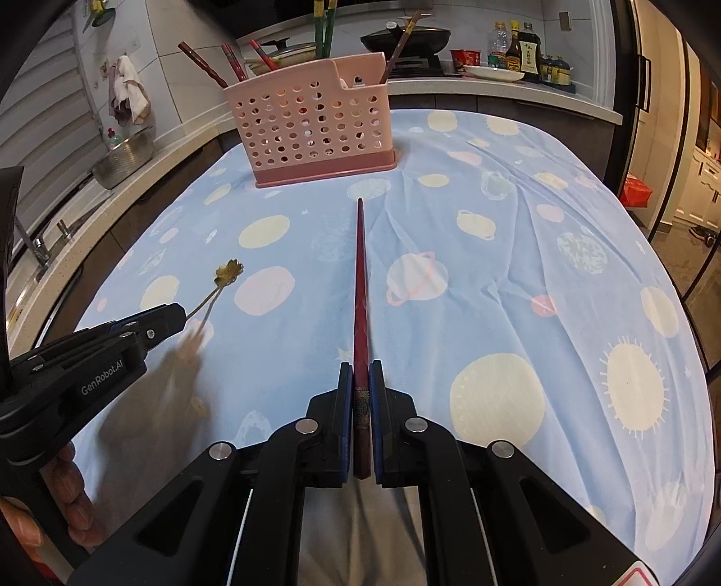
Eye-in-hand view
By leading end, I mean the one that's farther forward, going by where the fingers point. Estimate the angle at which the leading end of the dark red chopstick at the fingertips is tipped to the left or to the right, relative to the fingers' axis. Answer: 0°
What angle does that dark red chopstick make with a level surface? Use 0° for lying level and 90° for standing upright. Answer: 9°
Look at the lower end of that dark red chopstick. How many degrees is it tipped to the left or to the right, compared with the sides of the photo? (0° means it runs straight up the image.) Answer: 0°
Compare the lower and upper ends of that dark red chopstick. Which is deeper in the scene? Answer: upper
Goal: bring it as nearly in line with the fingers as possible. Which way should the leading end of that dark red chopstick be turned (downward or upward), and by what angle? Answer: turn it down by 26°
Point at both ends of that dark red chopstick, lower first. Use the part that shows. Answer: (361, 478) and (360, 199)
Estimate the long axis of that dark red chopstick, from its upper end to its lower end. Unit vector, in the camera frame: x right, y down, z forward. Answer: (0.00, 0.63, -0.78)
